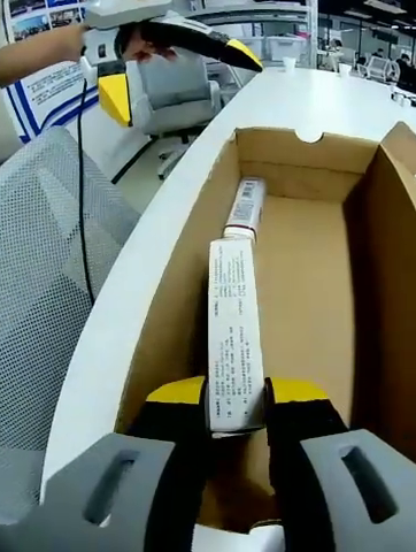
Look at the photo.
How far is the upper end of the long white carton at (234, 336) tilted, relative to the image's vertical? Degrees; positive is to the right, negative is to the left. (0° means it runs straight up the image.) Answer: -1
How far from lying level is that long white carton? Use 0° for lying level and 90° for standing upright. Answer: 0 degrees
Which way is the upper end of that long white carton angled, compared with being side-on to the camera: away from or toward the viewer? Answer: away
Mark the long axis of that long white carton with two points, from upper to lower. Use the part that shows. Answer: (233, 239) and (235, 431)
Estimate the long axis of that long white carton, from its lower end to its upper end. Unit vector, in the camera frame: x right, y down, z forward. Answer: x=0.05, y=-0.83, z=0.56
